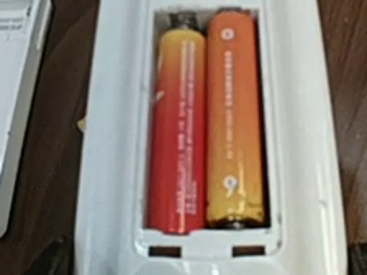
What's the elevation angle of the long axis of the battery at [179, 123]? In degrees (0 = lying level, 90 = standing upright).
5 degrees
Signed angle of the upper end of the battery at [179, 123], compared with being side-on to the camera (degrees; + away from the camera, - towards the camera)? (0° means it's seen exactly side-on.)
26
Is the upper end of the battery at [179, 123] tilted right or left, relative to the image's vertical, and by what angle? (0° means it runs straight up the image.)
2 degrees right
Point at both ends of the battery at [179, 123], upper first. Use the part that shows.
[182, 13] and [176, 233]
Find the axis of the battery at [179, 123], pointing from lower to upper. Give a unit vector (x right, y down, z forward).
(0.02, -0.92, 0.39)
